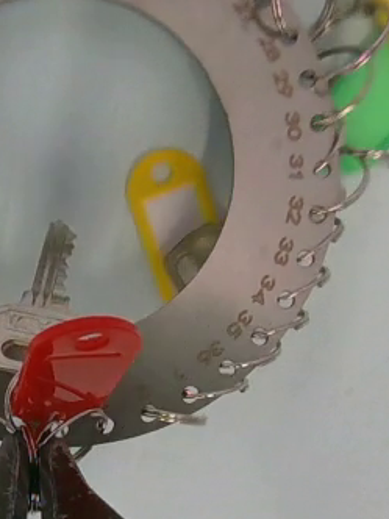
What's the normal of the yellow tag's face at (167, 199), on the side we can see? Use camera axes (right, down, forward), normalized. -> [0.11, 0.04, -0.99]
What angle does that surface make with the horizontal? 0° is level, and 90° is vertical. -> 7°
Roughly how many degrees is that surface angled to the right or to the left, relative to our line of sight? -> right by 4°
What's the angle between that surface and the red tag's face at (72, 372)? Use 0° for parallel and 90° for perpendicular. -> 34°
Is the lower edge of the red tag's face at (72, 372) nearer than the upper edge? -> no
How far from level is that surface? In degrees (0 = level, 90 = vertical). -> 27°
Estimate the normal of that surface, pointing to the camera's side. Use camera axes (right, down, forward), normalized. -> [0.24, 0.57, -0.79]
